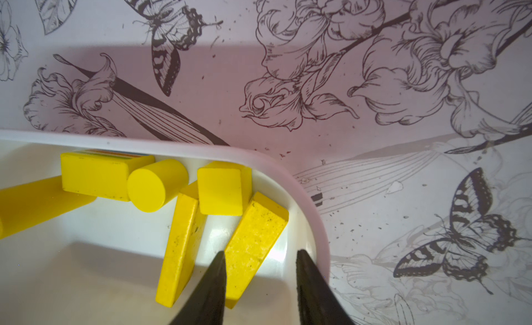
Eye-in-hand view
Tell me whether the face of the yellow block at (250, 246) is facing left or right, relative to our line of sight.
left
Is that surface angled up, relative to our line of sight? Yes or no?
no
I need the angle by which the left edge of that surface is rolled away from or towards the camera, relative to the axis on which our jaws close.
8 deg away
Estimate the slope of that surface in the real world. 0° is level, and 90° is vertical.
2 deg
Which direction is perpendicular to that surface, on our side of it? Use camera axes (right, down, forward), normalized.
x=-0.11, y=0.23, z=-0.97
